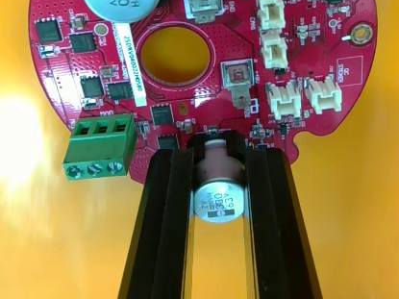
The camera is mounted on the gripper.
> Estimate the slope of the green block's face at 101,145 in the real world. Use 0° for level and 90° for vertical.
77°
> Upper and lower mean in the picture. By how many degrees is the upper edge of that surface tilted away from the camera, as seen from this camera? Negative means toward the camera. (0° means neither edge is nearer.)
36
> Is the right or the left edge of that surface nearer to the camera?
the right edge
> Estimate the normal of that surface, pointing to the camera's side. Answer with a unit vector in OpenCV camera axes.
[-0.08, -0.56, -0.83]
